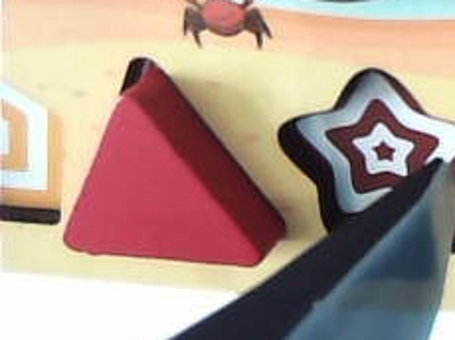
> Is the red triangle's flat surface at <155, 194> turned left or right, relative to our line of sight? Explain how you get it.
Normal (right, down, forward): x=-0.48, y=0.49, z=-0.73
Result: Left
